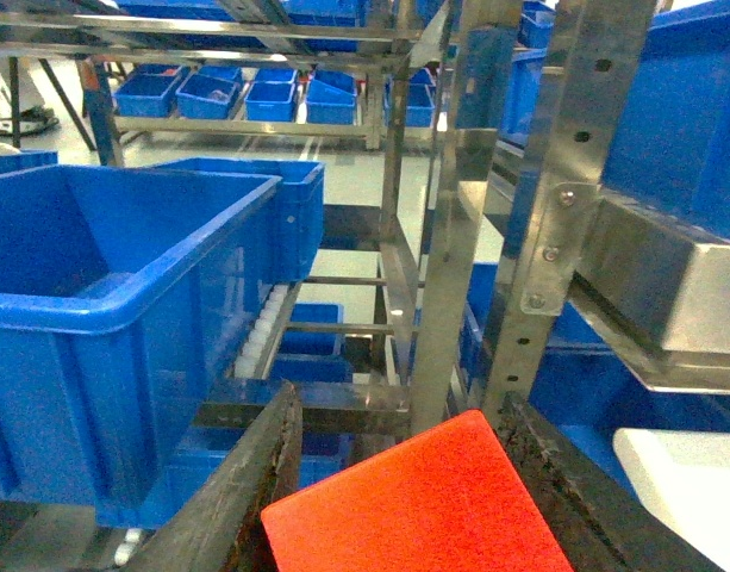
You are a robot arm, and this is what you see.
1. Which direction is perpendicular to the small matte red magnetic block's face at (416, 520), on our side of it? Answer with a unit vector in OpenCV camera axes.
(-0.03, -0.64, -0.77)
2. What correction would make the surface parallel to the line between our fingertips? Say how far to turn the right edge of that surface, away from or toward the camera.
Turn it 2° away from the camera
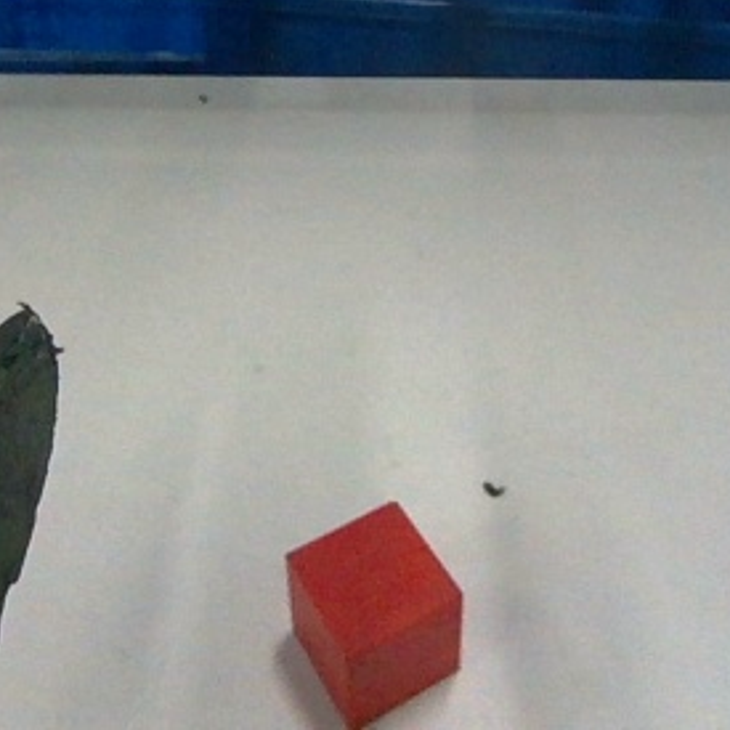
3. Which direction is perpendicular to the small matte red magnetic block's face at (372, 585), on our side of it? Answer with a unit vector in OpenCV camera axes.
(-0.05, -0.66, -0.75)
